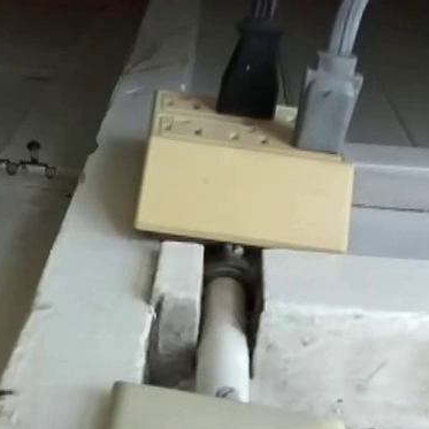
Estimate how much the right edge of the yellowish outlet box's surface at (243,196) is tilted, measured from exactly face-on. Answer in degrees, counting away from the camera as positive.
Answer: 11
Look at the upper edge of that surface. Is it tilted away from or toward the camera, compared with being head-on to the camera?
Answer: away
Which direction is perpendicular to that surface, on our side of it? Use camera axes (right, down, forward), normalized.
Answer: x=0.15, y=-0.34, z=-0.93
